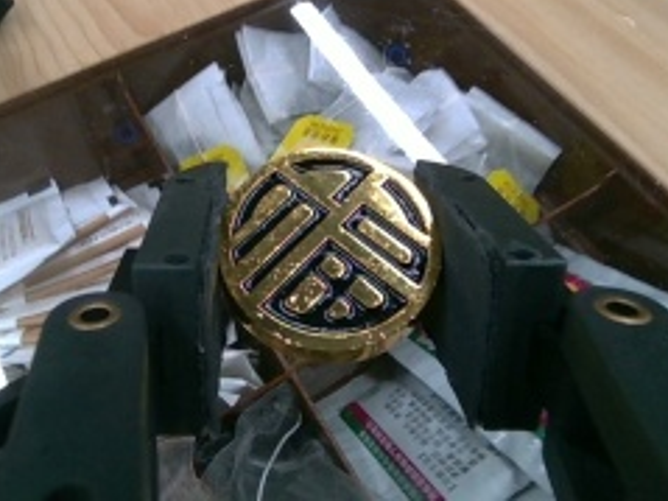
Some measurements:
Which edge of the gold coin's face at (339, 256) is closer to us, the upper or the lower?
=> the lower edge
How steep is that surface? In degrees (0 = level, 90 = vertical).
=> 3°
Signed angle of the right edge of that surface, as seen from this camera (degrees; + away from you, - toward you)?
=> 2
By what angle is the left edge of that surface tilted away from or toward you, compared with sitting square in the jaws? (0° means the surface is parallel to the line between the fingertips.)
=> away from me by 5°
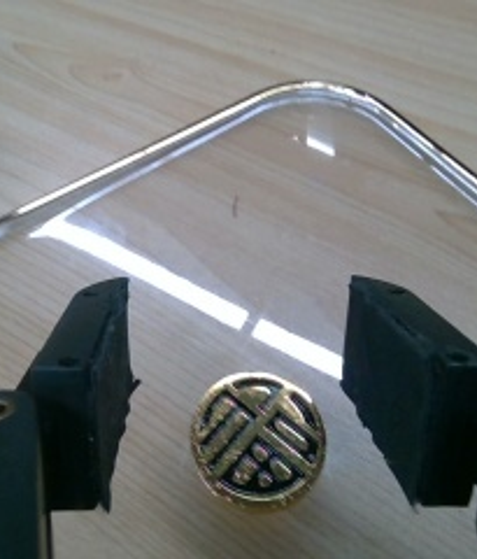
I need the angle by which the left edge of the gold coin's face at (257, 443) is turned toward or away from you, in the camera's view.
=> toward me by 2°
